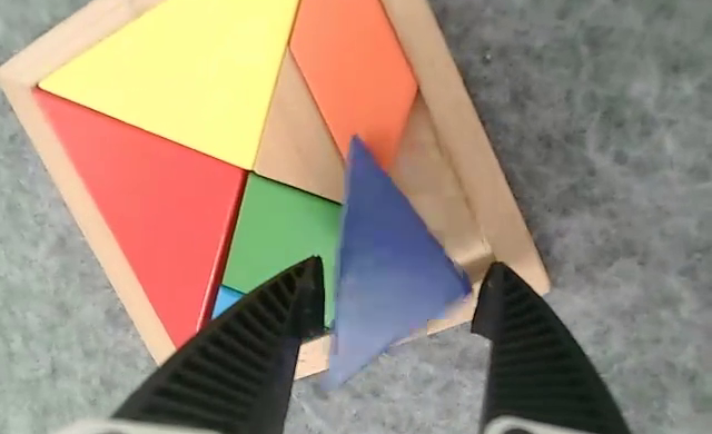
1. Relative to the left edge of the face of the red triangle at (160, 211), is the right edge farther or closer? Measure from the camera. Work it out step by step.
Normal (right, down, forward): (-0.24, 0.27, -0.93)
Result: closer
